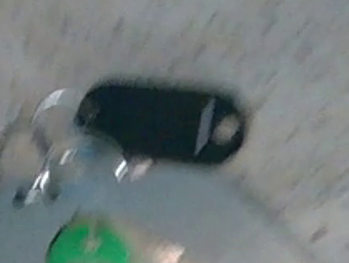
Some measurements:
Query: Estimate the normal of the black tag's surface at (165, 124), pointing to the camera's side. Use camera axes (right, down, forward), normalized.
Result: x=-0.19, y=-0.30, z=-0.94
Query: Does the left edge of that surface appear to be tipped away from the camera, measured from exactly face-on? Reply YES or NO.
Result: YES
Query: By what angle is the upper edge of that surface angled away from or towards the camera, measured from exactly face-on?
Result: 18° away from the camera
